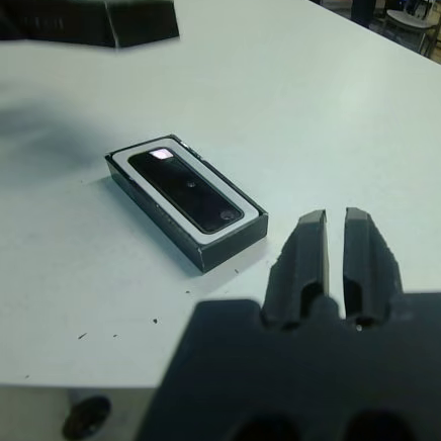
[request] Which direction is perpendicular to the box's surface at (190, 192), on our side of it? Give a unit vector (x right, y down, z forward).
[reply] [-0.05, -0.68, -0.73]
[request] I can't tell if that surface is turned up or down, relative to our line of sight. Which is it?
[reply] Up
